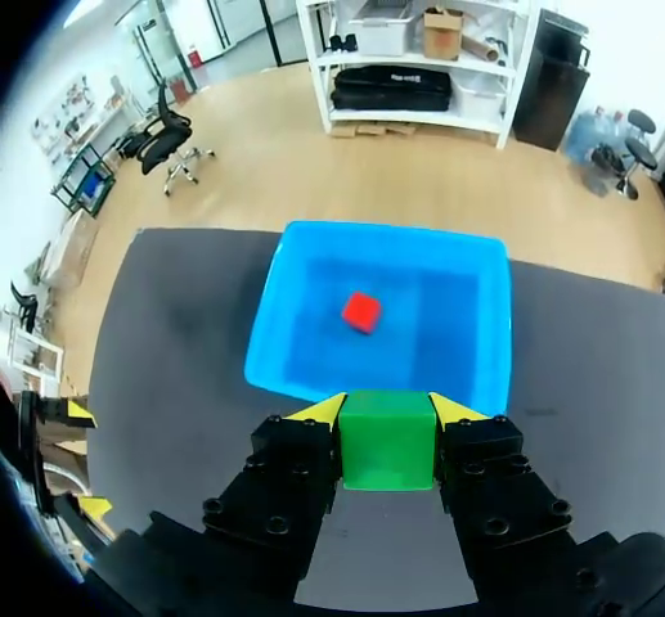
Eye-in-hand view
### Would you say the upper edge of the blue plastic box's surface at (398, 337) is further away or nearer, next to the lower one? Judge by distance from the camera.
Further away.

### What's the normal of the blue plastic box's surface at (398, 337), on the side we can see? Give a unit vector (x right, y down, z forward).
[-0.23, -0.31, -0.92]

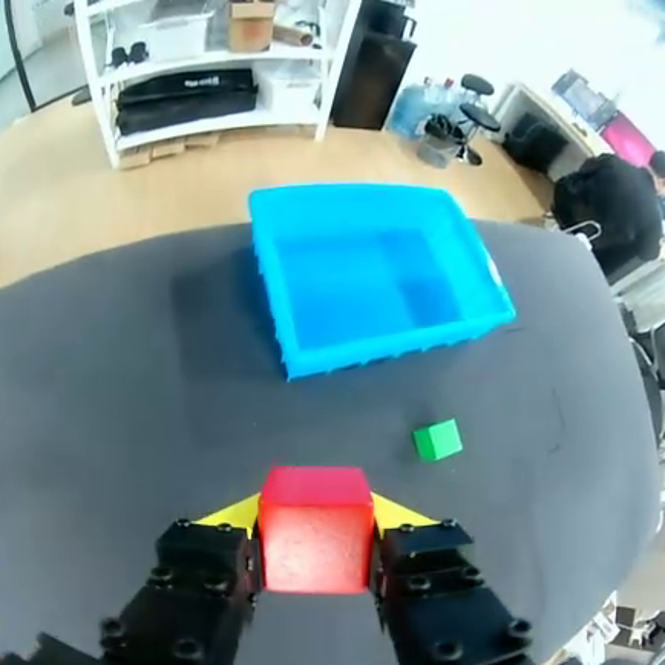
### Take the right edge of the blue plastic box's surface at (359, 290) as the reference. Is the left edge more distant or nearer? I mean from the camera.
Nearer.

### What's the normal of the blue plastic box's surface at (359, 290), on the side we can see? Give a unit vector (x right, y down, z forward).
[0.24, -0.38, -0.89]

